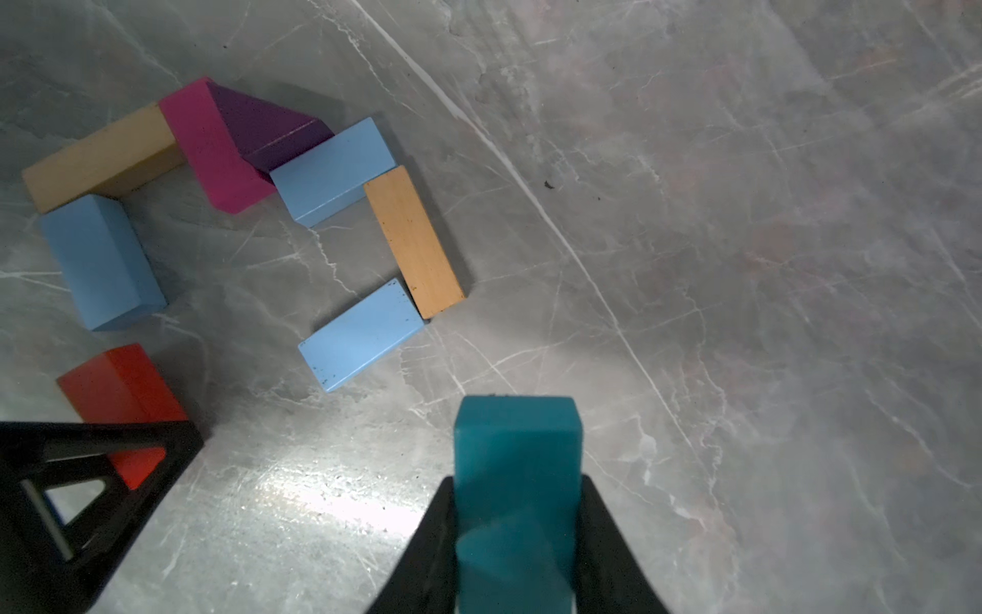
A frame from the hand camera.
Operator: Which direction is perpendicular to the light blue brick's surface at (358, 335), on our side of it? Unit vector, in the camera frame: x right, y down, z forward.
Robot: (0.02, -0.05, -1.00)
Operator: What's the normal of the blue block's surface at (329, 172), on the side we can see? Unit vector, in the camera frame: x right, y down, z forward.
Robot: (0.04, -0.02, -1.00)
